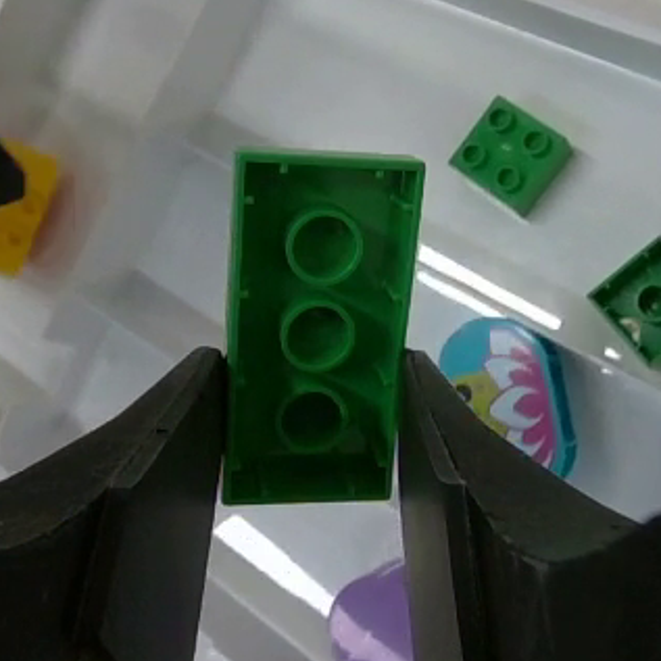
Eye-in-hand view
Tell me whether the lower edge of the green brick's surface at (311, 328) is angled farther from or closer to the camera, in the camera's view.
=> Farther
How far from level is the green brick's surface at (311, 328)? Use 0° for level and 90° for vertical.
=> 40°
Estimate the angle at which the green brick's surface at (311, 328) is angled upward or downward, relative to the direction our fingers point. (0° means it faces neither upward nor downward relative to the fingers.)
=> 39° up
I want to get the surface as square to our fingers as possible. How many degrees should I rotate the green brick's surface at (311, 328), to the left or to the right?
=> Turn it 16° left
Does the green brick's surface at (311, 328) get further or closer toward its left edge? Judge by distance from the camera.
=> Closer
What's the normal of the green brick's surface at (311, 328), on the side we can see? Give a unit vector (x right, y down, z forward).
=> (0.20, 0.26, -0.94)
